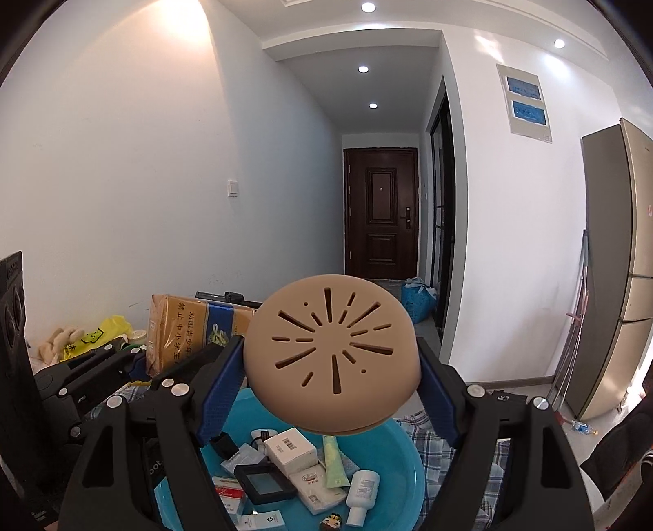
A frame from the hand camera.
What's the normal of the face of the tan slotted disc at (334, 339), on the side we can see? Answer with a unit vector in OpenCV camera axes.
[-0.11, -0.74, -0.66]
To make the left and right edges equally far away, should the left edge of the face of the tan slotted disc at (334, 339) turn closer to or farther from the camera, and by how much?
turn it 6° closer to the camera
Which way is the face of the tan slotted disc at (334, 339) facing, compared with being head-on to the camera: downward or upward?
up
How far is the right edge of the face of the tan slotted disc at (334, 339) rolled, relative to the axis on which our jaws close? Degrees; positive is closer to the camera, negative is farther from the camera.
7
